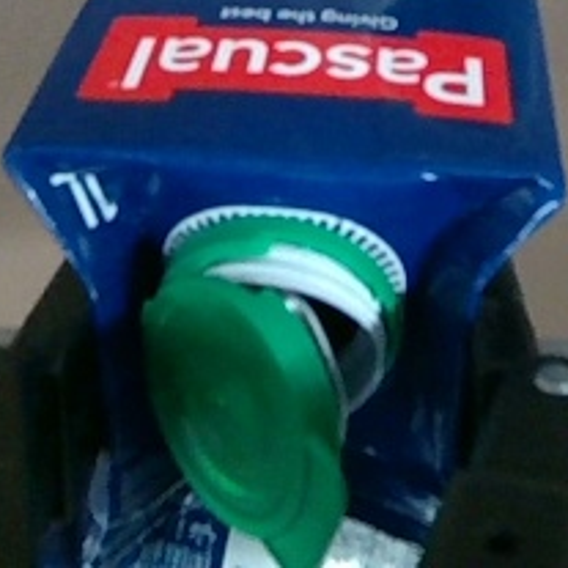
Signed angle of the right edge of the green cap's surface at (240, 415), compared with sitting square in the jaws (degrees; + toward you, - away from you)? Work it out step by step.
Normal (right, down, forward): x=-0.55, y=0.42, z=-0.73
Line between the fingertips: x=1.00, y=-0.01, z=-0.08
Result: 30
